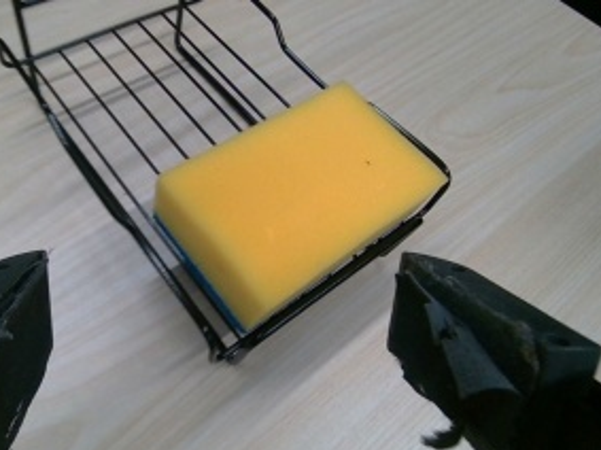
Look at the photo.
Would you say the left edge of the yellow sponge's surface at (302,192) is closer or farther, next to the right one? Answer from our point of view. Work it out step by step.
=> Normal (right, down, forward): x=0.33, y=-0.48, z=-0.81
Result: Closer.
